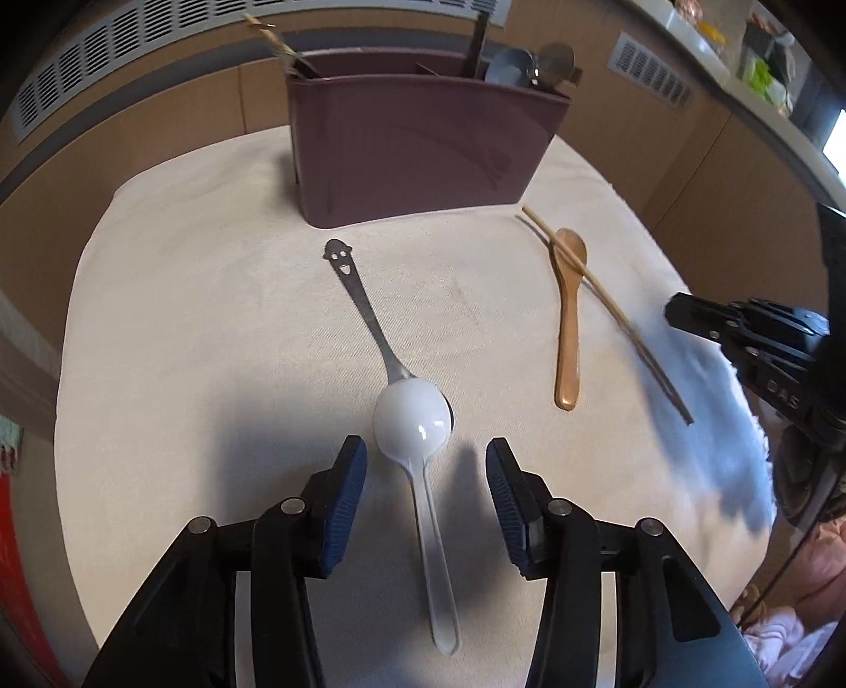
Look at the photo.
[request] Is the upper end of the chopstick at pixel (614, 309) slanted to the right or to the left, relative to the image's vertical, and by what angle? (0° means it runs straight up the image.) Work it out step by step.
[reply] Ends: upper (522, 206); lower (688, 426)
Result: To the left by 37°
